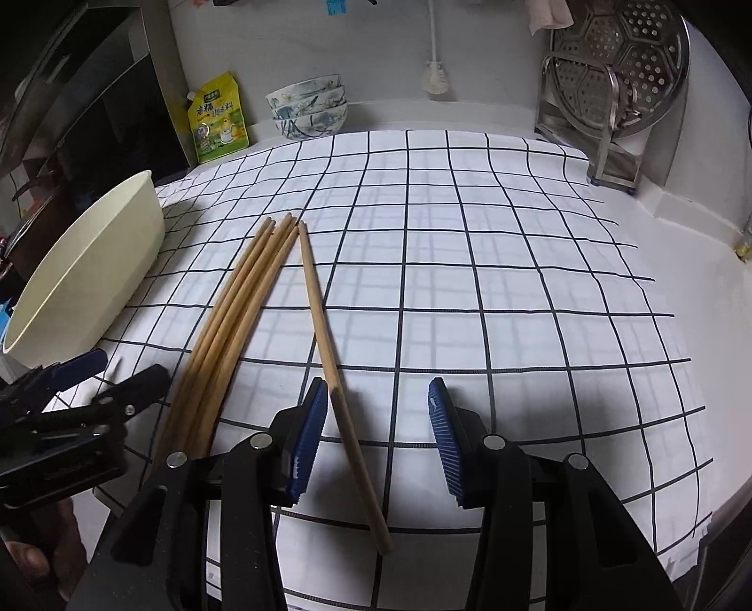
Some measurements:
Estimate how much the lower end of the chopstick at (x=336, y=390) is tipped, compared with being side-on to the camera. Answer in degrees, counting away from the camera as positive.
-40
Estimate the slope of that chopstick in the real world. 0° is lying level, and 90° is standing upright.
1 degree
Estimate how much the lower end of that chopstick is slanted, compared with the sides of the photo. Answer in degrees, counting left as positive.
-14
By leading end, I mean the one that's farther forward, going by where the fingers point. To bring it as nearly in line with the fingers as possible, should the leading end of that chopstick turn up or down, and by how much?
turn it 35 degrees down
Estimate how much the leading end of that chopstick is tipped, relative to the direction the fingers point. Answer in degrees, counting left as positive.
20
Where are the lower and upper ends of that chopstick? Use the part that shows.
(x=386, y=554) and (x=300, y=221)
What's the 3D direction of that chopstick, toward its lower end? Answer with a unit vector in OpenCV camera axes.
[0.29, 0.70, -0.65]
